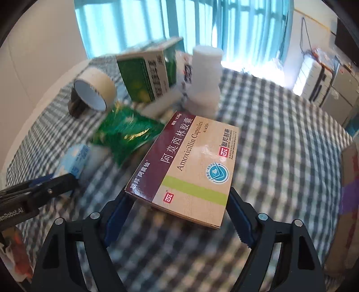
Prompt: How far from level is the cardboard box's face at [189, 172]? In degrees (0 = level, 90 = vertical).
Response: 7 degrees

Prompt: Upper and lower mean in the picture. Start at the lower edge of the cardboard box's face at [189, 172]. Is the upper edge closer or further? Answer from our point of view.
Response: further

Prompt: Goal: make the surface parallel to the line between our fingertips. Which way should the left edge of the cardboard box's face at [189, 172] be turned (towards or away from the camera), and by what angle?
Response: turn it towards the camera by 3 degrees

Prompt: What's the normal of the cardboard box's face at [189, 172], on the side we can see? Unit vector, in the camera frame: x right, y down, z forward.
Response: [-0.05, -0.63, -0.77]

